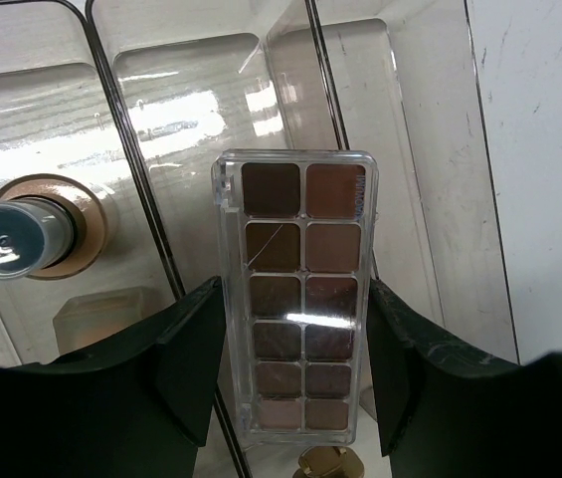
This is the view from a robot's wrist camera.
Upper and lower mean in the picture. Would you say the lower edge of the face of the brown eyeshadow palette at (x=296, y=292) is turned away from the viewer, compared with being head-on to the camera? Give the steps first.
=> Normal (right, down, forward): x=-0.07, y=0.39, z=-0.92
Result: yes
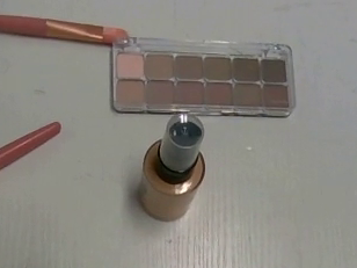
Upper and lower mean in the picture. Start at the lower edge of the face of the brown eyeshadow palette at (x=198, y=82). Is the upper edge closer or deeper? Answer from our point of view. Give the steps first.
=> Normal (right, down, forward): x=0.11, y=-0.46, z=-0.88
Result: deeper
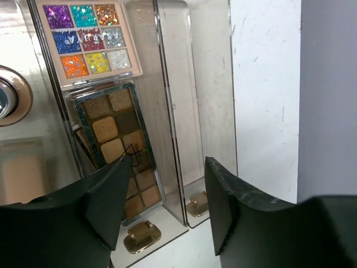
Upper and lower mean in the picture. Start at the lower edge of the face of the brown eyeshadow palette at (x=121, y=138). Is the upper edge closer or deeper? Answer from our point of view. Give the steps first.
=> Normal (right, down, forward): x=0.54, y=0.22, z=-0.82
Result: closer
